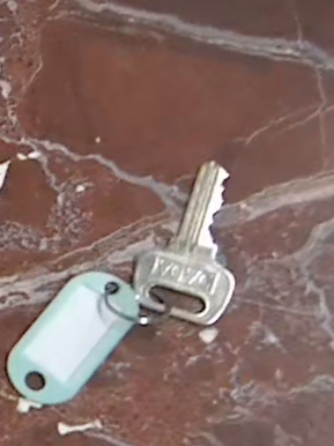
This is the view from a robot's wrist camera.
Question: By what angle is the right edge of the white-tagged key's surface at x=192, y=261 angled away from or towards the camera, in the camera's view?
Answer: 8° away from the camera.

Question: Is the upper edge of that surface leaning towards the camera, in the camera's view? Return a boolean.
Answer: False

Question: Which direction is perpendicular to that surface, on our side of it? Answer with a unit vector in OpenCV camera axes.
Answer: (0.11, -0.35, -0.93)

